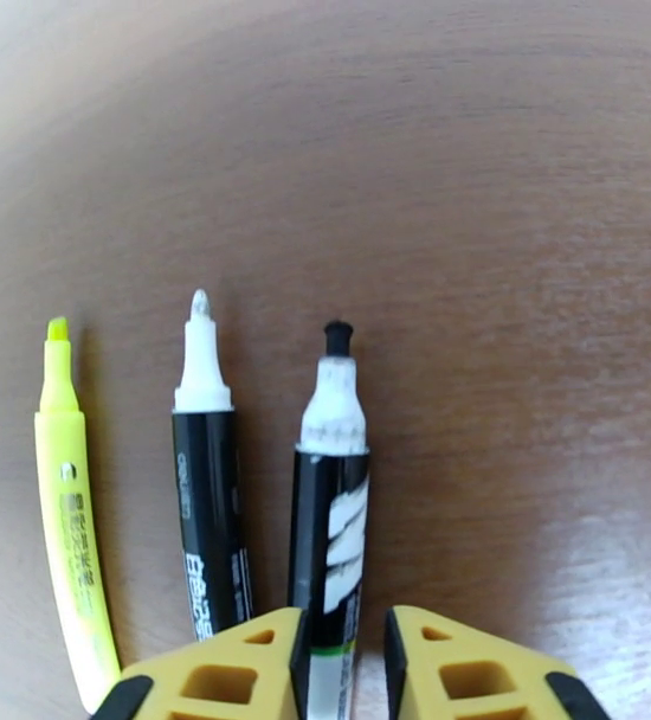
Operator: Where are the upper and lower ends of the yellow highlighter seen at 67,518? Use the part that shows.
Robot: 61,317 and 108,711
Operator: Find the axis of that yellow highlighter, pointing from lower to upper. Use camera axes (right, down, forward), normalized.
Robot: (-0.03, -1.00, 0.08)
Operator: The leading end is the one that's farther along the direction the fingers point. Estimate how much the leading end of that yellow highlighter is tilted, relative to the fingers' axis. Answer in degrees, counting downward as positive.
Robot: -60
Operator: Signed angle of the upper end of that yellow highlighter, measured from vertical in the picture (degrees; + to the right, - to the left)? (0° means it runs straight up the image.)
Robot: -7
